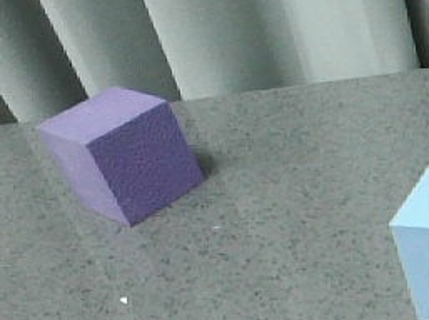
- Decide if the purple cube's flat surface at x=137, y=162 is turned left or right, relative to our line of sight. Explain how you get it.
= Normal (right, down, forward): (0.58, 0.17, -0.80)
Result: right
